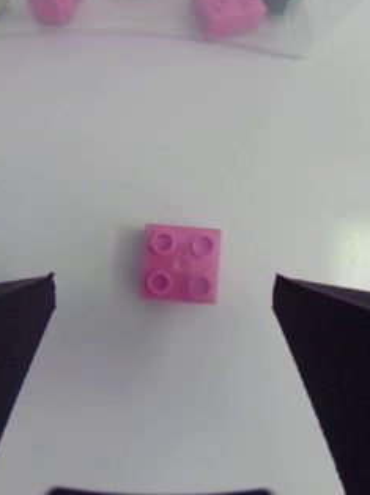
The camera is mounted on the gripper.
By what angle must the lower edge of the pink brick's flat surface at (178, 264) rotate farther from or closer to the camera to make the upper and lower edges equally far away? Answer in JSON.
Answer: {"turn": "closer", "degrees": 2}
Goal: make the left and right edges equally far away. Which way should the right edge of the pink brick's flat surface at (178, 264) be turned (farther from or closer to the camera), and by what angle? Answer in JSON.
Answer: {"turn": "closer", "degrees": 3}
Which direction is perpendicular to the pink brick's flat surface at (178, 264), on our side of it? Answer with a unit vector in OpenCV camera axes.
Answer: (0.07, -0.01, -1.00)
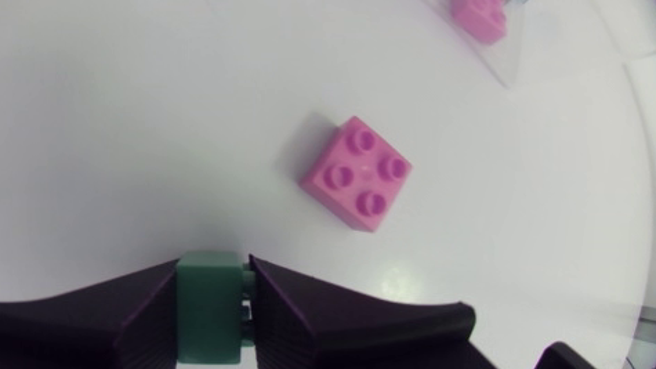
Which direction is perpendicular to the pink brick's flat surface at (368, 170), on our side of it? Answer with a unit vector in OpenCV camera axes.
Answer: (0.28, -0.06, -0.96)
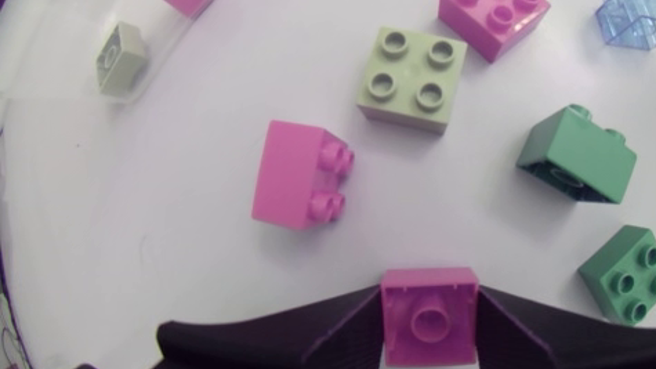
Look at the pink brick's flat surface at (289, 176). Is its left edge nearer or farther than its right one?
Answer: Farther
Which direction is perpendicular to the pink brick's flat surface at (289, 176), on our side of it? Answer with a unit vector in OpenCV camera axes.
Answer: (-0.29, -0.05, -0.96)
